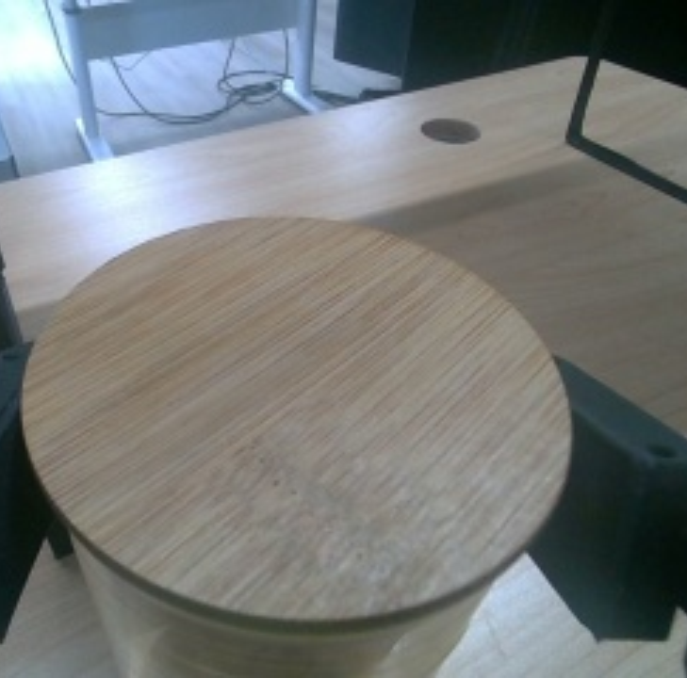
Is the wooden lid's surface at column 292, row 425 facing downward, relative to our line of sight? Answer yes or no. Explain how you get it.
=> Normal (right, down, forward): x=0.15, y=-0.72, z=-0.68
Result: no
